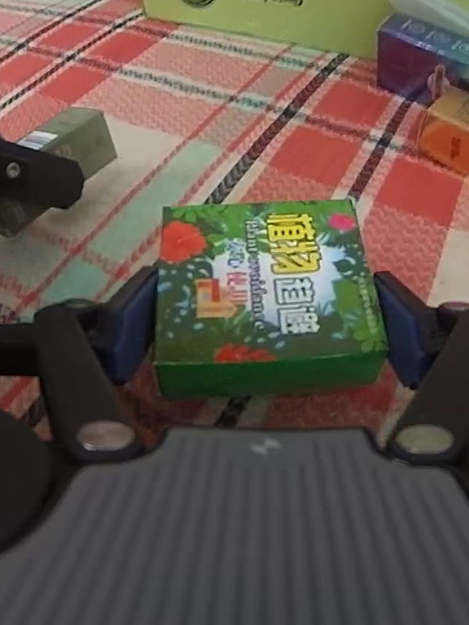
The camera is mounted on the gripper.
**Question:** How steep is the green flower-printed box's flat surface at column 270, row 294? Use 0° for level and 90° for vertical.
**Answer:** 7°.

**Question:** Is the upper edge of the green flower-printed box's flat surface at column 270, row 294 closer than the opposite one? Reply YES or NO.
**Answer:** NO

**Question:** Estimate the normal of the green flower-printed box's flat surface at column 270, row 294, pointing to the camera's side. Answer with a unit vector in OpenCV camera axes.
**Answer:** (-0.06, -0.49, -0.87)

